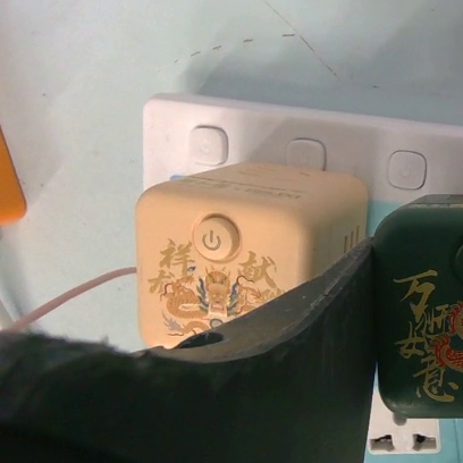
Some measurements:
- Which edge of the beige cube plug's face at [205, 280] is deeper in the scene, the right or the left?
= The left edge.
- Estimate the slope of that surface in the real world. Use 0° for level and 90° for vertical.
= 1 degree.
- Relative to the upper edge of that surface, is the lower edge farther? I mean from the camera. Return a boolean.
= True
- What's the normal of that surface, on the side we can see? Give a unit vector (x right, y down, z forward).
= x=-0.51, y=0.25, z=-0.82
